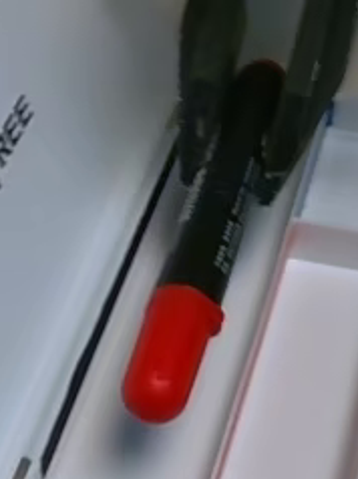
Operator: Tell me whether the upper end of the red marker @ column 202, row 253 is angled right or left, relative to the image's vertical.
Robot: Right
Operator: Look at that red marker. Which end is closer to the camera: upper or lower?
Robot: Lower
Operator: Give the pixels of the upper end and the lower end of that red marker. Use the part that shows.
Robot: column 267, row 61 and column 145, row 421
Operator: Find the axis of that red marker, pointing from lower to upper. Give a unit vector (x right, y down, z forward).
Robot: x=0.25, y=-0.68, z=0.69
